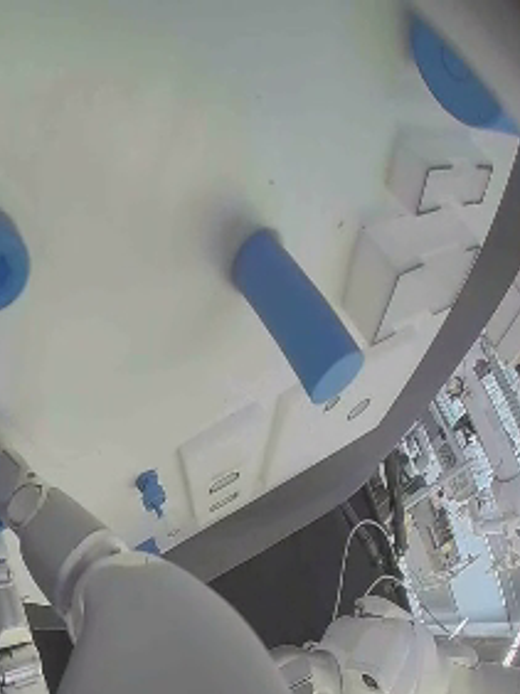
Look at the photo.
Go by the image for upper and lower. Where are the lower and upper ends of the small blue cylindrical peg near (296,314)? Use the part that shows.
(344,389) and (242,246)

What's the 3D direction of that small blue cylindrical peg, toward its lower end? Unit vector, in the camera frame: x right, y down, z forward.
x=0.60, y=0.72, z=-0.35

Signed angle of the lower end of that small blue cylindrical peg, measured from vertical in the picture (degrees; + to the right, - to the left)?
36

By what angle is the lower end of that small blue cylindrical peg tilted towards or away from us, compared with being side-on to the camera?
20° towards

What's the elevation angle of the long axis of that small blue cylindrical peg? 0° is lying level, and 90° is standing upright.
83°

